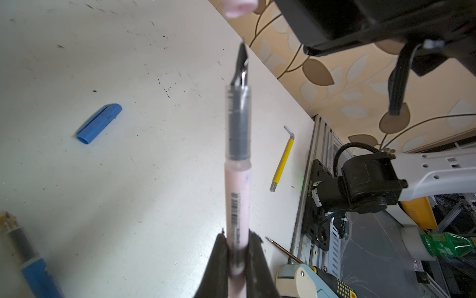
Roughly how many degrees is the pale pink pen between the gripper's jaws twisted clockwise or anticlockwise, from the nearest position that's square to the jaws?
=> 0°
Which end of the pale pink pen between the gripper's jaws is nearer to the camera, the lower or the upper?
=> upper
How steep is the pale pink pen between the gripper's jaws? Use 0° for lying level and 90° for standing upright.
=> 37°
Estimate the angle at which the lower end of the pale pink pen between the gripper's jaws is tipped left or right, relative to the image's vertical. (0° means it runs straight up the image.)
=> 0°
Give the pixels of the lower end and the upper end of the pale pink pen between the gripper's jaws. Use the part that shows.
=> (236, 297) and (239, 42)
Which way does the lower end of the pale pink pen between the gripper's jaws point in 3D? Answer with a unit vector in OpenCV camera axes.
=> x=-0.01, y=0.96, z=0.28
